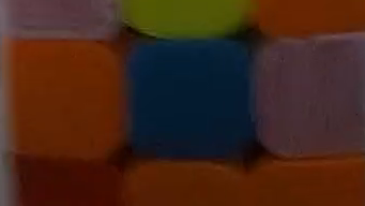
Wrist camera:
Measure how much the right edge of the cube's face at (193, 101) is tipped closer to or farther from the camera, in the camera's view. 6° closer to the camera.
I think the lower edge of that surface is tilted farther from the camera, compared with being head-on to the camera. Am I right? Yes.
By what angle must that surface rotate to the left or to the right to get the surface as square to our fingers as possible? Turn it 9° to the right.
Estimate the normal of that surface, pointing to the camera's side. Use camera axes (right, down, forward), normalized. x=-0.12, y=0.28, z=-0.95
